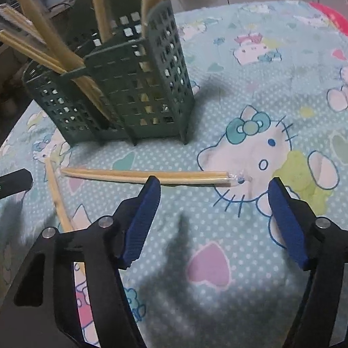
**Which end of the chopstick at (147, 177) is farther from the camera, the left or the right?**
Left

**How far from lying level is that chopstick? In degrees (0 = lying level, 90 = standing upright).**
0°

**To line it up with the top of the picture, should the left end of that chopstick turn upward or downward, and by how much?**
Turn it down by 2°

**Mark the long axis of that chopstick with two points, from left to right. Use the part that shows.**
(61, 171) and (234, 176)

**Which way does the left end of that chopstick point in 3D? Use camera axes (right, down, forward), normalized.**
x=-0.92, y=0.01, z=0.38

